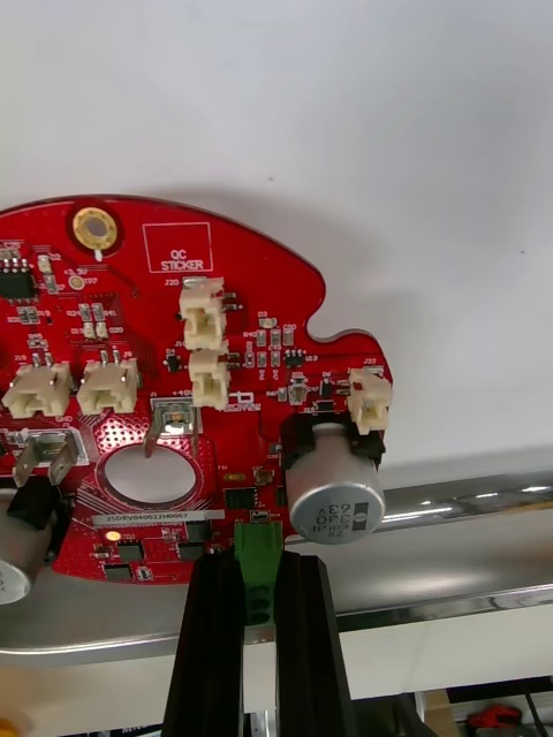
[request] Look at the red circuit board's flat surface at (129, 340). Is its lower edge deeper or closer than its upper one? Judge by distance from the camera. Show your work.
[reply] Normal (right, down, forward): [0.10, 0.53, -0.84]
Result: Deeper.
